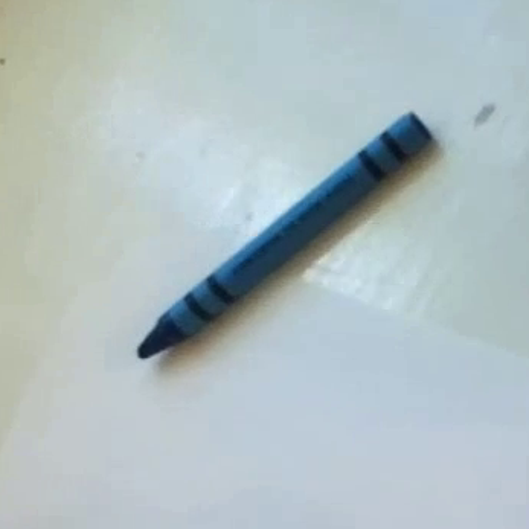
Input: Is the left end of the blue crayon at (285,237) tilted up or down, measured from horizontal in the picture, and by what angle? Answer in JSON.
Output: {"direction": "down", "degrees": 40}
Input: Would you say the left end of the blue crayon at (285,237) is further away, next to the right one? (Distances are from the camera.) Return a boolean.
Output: true
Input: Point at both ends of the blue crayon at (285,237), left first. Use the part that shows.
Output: (140,357) and (423,123)
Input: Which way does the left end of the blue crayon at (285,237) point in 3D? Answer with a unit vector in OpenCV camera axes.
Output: x=-0.73, y=0.64, z=0.22
